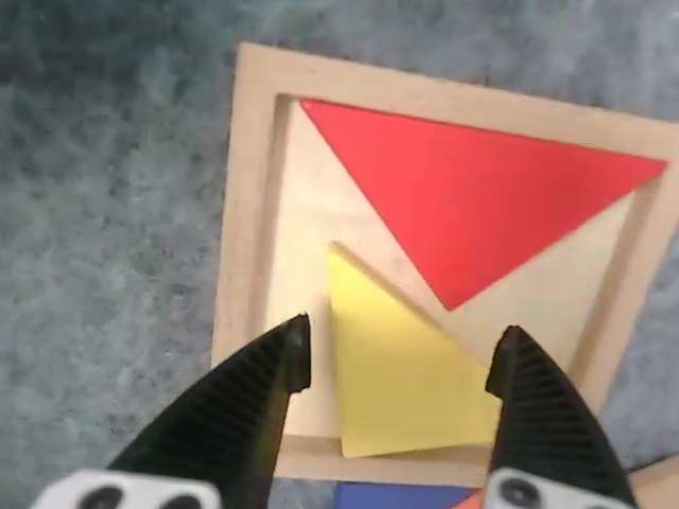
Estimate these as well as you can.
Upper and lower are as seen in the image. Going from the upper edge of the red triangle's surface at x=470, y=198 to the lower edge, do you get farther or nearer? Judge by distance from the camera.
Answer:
farther
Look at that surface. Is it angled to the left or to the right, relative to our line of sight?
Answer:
right
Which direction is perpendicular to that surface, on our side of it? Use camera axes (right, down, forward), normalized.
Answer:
x=0.09, y=0.35, z=-0.93
